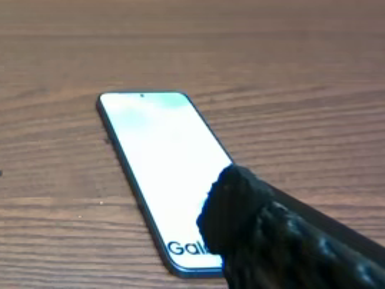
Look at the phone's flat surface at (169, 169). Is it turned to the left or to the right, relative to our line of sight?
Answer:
To the right.
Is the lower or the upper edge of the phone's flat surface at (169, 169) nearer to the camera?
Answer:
The lower edge.
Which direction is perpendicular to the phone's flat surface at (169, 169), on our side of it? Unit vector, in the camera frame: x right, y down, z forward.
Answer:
x=0.28, y=-0.73, z=-0.63
